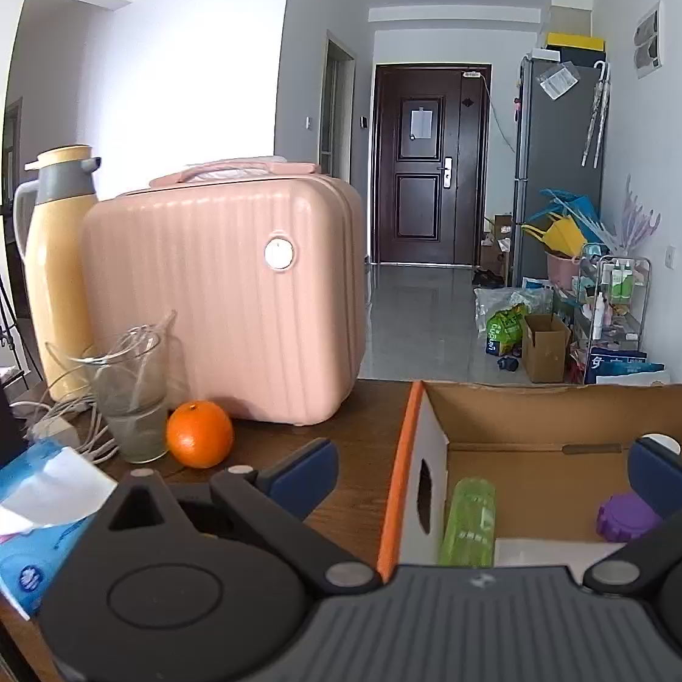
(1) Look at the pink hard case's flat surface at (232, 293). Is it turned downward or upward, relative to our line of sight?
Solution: Down.
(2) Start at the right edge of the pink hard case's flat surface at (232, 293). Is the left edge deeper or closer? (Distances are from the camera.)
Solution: Deeper.
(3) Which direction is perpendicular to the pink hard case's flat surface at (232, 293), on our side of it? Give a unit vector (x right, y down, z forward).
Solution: [-0.22, 0.38, -0.90]
